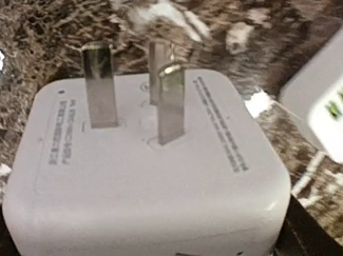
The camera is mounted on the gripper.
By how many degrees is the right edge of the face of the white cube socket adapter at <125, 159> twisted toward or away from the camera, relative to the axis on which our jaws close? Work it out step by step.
Normal (right, down, forward): (0.01, -0.78, -0.63)
Line between the fingertips: (1.00, -0.02, 0.04)
Result: 0 degrees
